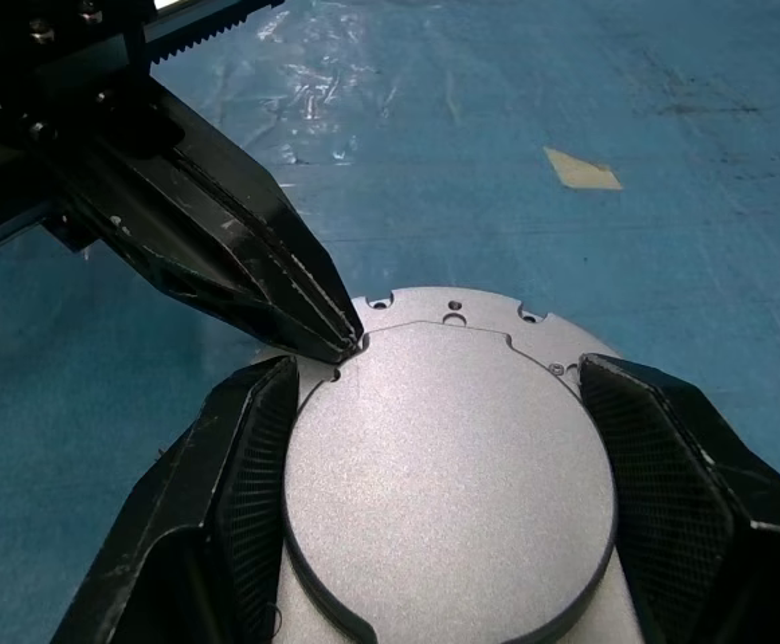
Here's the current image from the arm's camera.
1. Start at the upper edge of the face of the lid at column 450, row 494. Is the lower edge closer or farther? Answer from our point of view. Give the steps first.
Normal (right, down, forward): [0.02, -0.68, -0.74]
Result: closer
